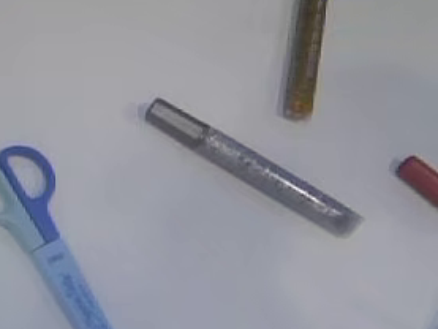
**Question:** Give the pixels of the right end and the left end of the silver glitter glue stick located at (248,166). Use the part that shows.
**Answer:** (355,229) and (148,108)

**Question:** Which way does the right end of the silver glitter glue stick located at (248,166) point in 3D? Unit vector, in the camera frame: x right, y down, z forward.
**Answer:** (0.82, 0.52, 0.23)

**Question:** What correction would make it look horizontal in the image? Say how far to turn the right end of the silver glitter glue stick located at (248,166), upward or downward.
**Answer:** Turn it upward by 30 deg.

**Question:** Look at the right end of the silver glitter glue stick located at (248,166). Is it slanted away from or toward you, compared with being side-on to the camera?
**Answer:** Away from me.

